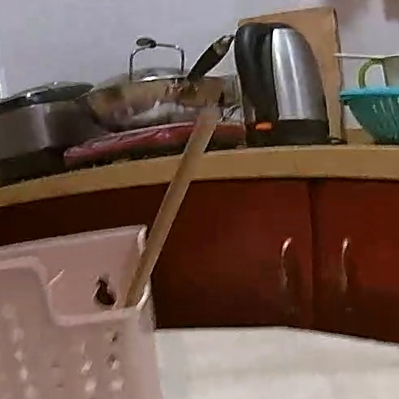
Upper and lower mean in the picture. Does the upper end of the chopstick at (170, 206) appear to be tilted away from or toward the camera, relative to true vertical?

Toward the camera

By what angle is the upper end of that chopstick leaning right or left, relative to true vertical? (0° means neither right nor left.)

28 degrees right

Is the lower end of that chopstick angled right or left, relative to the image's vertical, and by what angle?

23 degrees left

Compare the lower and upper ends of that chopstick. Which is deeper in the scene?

The lower end

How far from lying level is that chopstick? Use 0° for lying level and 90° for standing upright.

54 degrees

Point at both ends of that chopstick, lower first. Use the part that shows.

(128, 308) and (214, 106)

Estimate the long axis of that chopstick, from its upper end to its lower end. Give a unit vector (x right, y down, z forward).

[-0.37, 0.82, 0.44]

